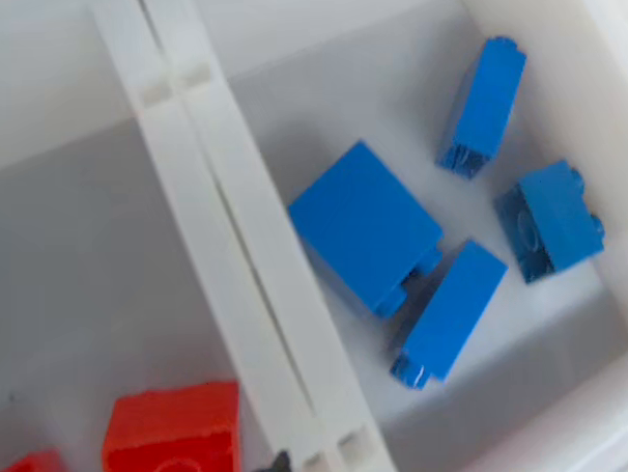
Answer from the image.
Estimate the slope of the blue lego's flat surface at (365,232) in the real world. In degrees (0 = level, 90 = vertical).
0°
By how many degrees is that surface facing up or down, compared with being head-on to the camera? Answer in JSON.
{"direction": "up", "degrees": 10}
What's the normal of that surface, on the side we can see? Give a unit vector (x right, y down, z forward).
[0.04, -0.16, -0.99]
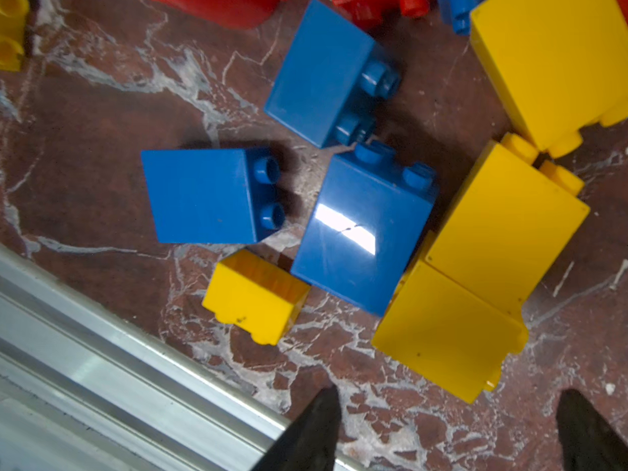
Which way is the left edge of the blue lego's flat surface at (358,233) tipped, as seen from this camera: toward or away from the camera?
away
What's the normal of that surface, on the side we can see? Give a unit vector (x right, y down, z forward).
[-0.41, 0.30, -0.86]
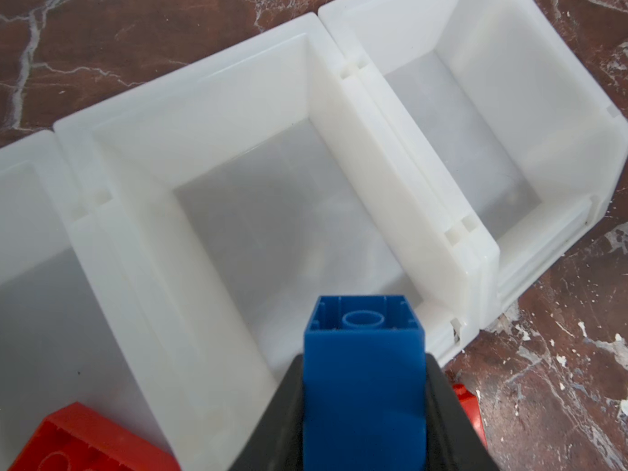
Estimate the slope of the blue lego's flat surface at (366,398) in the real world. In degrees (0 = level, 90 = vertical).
13°
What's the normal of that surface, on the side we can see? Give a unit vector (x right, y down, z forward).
[-0.12, 0.05, -0.99]
